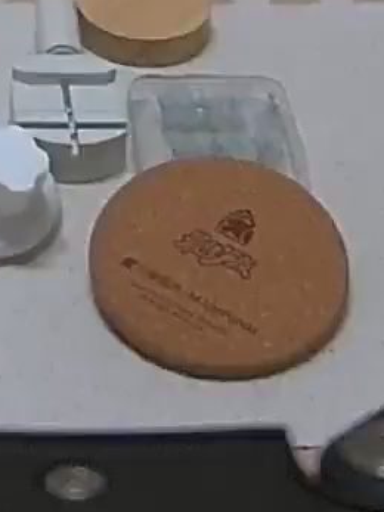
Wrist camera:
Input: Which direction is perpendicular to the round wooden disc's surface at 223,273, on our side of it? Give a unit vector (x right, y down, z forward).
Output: [0.13, -0.56, -0.82]
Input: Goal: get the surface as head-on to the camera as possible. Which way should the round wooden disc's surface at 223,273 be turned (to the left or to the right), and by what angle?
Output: Turn it to the left by 10°
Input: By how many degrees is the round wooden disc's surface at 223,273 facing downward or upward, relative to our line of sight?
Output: Upward by 33°
